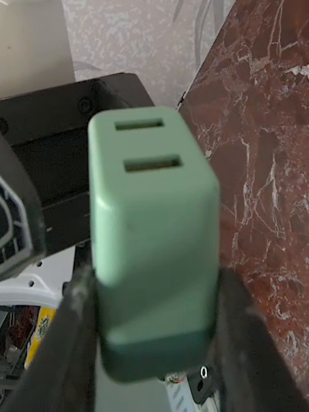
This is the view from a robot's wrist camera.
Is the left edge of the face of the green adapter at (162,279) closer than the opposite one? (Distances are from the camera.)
yes
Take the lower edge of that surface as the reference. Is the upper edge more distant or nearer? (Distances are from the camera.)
nearer
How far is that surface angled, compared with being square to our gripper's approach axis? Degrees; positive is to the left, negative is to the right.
-8
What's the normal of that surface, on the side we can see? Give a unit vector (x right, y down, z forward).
[0.15, 0.52, -0.84]
